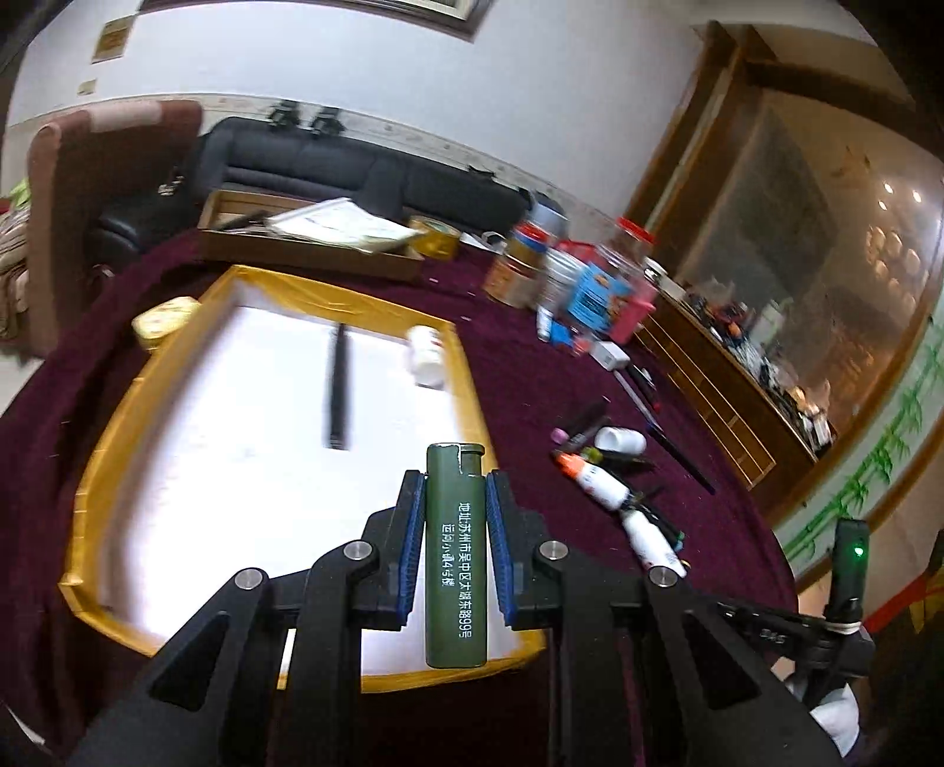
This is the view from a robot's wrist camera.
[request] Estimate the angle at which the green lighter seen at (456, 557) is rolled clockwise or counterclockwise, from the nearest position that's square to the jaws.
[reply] 1 deg counterclockwise
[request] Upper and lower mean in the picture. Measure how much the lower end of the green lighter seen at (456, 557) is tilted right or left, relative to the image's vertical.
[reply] 1 deg right
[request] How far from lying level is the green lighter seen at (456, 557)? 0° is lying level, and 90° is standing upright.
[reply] 25 deg
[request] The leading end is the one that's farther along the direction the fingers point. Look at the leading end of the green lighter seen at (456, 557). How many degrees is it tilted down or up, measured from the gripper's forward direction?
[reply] 50 deg up
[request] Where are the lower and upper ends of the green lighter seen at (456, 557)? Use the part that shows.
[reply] (457, 669) and (454, 442)
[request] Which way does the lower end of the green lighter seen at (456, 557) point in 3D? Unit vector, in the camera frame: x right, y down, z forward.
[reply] [0.03, 0.90, -0.43]
